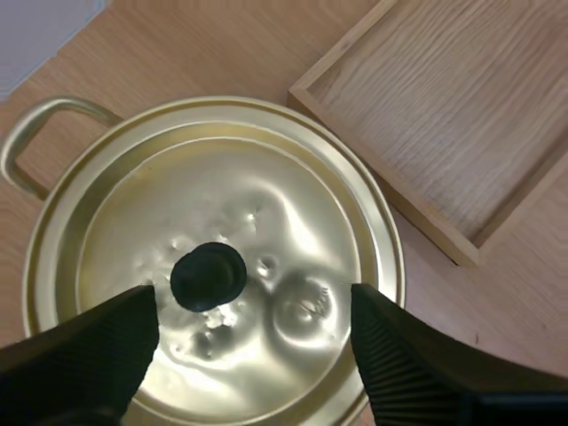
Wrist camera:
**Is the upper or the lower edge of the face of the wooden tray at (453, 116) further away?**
upper

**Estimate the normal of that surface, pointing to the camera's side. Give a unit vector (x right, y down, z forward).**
(0.00, -0.10, -0.99)

